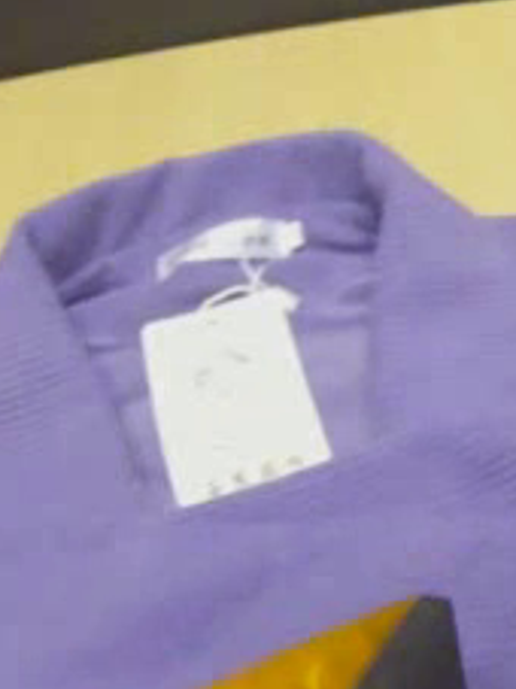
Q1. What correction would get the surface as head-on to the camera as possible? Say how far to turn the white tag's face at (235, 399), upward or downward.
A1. Turn it downward by 36 degrees.

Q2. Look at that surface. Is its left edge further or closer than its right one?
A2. Further.

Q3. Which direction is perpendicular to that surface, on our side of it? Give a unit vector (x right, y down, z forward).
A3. [-0.16, -0.63, -0.76]

